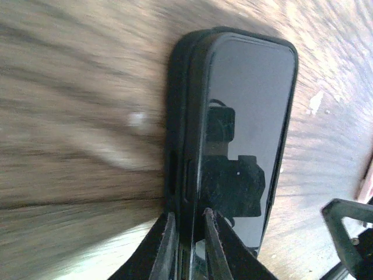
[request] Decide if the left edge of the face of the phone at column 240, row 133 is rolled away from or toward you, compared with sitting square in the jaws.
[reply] toward
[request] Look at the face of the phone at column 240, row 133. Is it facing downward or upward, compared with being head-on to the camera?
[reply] down
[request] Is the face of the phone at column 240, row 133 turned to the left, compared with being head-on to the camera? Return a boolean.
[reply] false
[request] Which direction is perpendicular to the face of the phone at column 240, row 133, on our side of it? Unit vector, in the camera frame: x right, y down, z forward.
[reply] [0.59, 0.24, -0.77]
